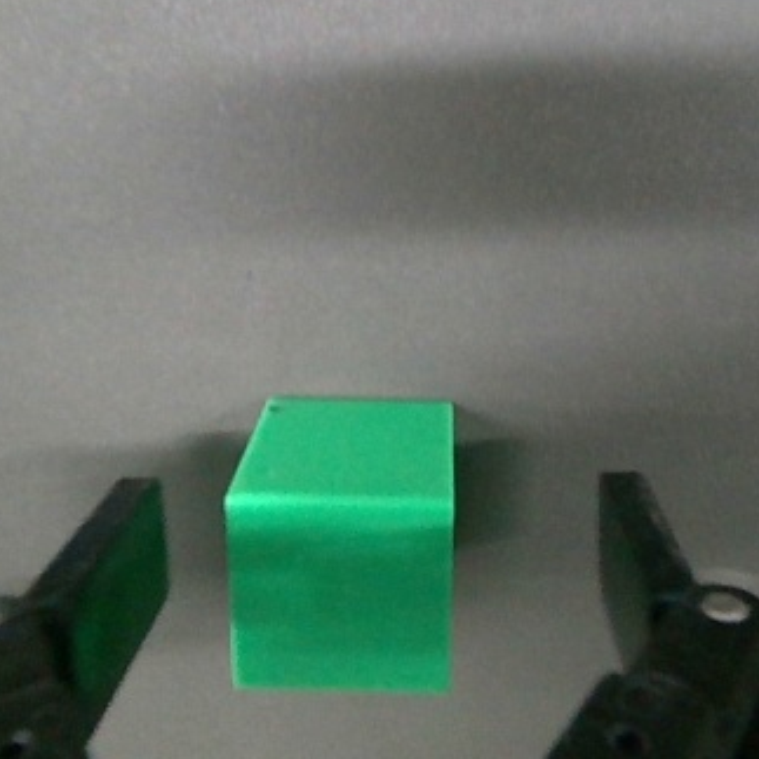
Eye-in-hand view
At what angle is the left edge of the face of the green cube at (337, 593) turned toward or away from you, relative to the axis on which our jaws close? 1° away from me
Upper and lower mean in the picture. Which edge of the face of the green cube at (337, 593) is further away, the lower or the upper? the lower edge
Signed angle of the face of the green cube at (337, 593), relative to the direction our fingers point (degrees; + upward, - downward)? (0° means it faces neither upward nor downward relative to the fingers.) -8
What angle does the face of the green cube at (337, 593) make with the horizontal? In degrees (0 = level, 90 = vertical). 1°
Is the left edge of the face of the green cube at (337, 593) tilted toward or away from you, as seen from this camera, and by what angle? 8° away from me
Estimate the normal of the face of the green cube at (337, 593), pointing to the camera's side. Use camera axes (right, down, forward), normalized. (-0.08, 0.41, -0.91)
